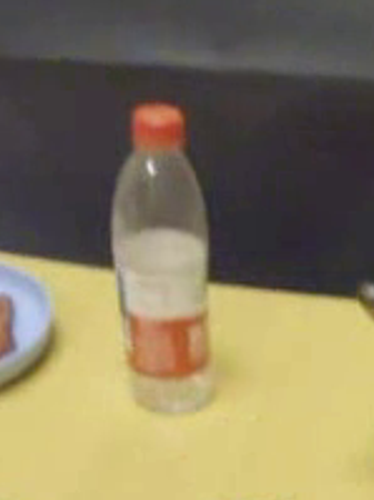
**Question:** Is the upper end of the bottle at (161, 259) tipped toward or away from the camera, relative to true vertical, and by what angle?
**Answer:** 4 degrees away

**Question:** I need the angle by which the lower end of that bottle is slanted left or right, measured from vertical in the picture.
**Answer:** 4 degrees right

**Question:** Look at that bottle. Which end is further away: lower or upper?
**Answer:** lower

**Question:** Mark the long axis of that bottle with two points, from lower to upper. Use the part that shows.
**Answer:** (179, 413) and (155, 103)

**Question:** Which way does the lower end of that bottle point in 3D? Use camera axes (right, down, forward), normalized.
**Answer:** (0.04, 0.94, 0.34)

